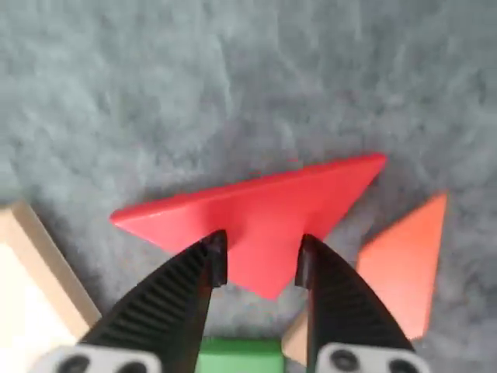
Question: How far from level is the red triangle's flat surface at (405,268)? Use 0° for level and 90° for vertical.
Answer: 1°

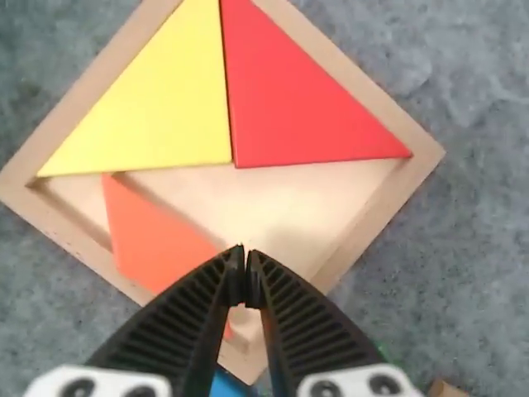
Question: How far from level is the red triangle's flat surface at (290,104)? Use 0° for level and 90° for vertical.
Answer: 1°

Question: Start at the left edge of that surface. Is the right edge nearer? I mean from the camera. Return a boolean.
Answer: false

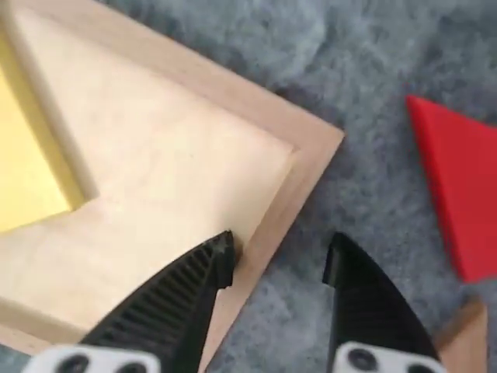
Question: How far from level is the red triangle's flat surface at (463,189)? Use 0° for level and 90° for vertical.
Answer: 3°

